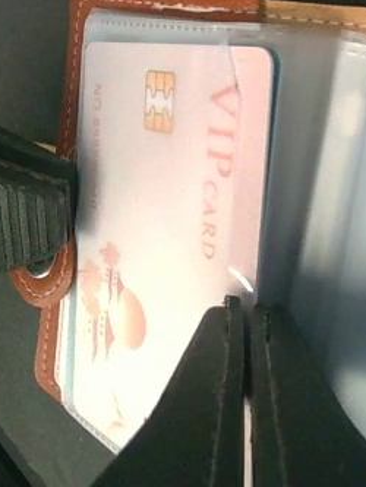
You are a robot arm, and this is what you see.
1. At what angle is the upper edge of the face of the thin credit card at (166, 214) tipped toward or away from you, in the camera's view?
toward me by 9°
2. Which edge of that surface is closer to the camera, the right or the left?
the right edge
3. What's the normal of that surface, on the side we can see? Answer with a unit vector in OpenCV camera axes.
x=-0.73, y=0.14, z=-0.67
